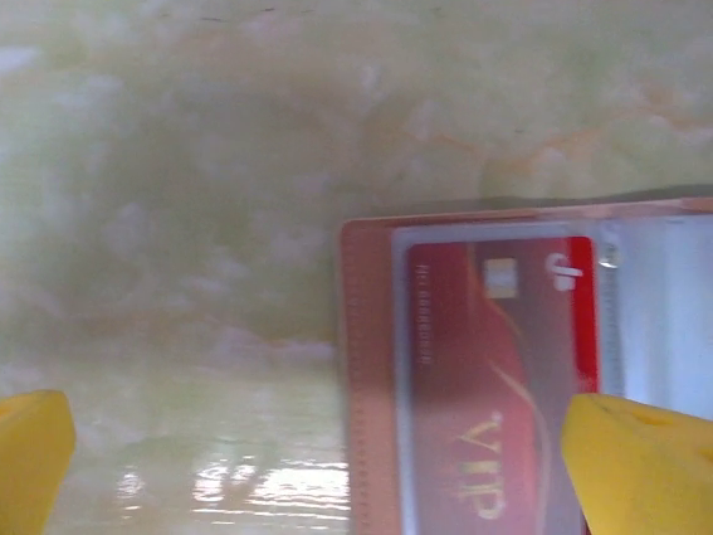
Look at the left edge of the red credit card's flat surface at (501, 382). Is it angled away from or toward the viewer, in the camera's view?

Toward

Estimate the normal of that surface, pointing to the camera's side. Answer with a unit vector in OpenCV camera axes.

[0.14, 0.07, -0.99]

